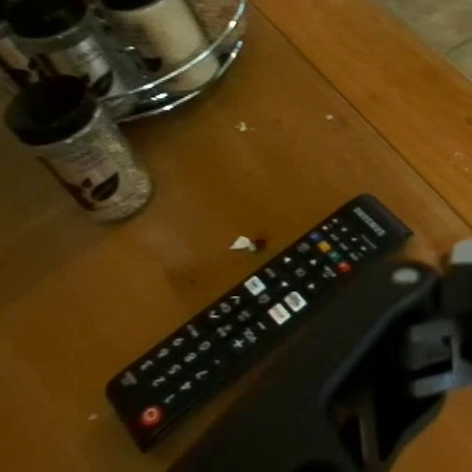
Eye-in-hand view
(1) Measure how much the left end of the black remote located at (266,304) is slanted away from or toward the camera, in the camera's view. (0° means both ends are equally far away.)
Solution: 4 deg toward
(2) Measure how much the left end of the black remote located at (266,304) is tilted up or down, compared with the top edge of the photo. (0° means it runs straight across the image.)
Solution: 39 deg down
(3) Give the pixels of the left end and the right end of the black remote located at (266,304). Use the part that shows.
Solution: (118,422) and (390,205)
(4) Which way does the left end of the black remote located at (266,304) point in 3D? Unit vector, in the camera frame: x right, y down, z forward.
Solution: (-0.79, 0.60, -0.10)
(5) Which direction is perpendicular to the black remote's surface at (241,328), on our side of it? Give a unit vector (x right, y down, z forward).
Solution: (-0.31, -0.54, -0.78)
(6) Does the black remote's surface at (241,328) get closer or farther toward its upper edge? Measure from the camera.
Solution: farther
